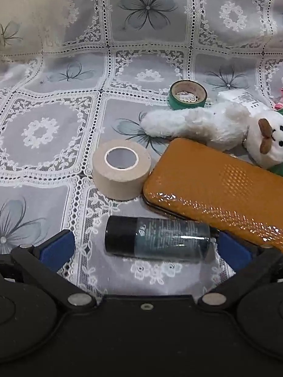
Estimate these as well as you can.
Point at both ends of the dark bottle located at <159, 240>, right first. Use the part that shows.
<214, 243> and <104, 234>
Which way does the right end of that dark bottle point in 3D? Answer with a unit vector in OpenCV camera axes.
[0.99, 0.08, -0.07]
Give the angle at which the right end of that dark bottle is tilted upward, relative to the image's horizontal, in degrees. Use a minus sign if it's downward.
-4
